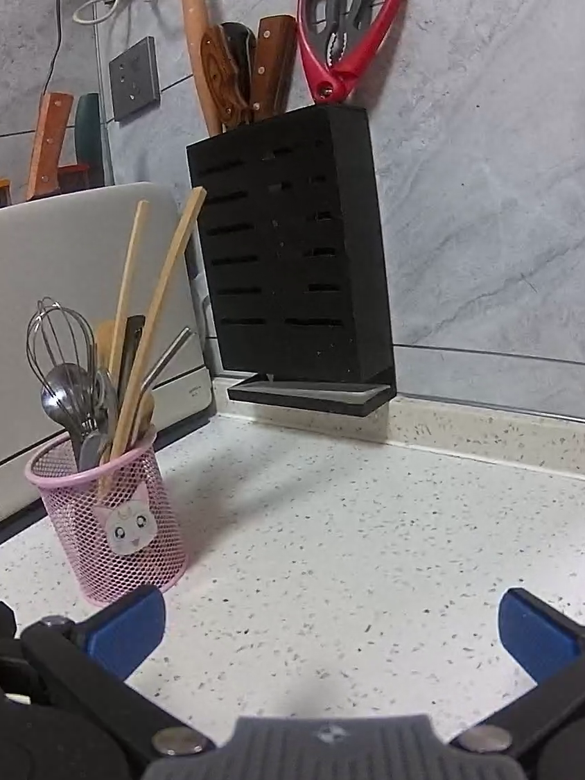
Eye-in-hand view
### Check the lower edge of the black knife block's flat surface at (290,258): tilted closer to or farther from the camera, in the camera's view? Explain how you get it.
Normal (right, down, forward): [-0.62, 0.33, -0.71]
Result: farther from the camera

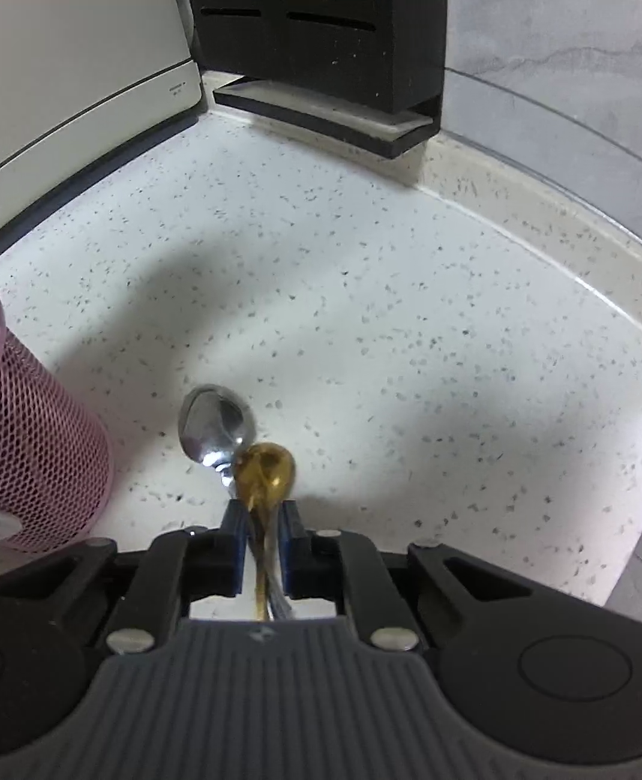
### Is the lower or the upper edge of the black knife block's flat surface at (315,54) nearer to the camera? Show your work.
Normal (right, down, forward): [-0.67, 0.65, -0.35]
Result: the upper edge

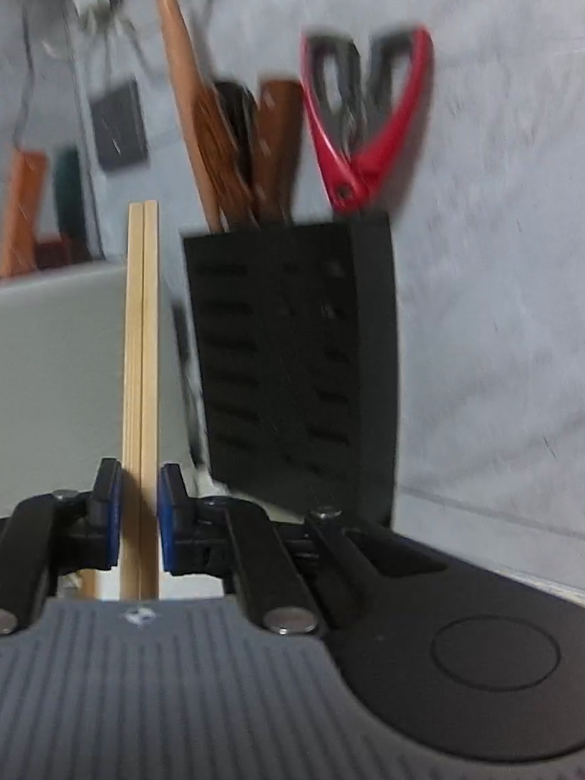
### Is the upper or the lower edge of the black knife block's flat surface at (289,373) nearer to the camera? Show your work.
Normal (right, down, forward): [-0.61, 0.29, -0.74]
Result: the upper edge

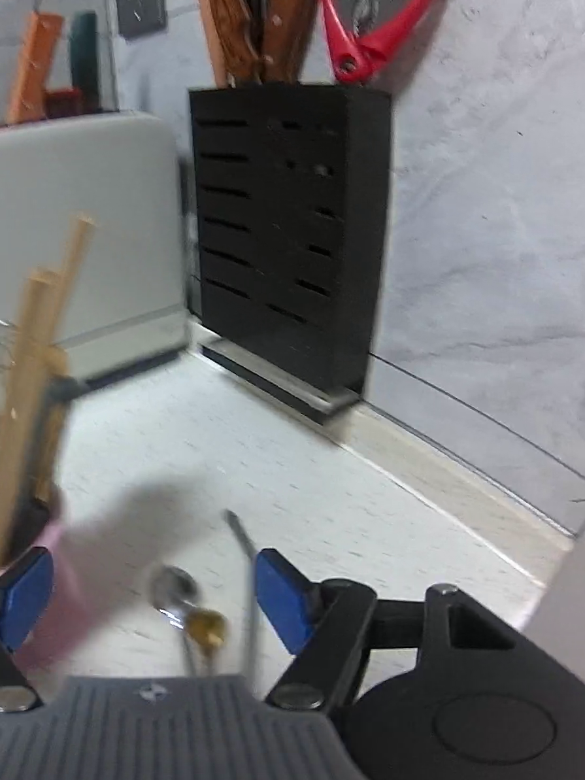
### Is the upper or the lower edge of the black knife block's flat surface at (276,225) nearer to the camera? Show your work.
Normal (right, down, forward): [-0.68, 0.32, -0.66]
Result: the upper edge

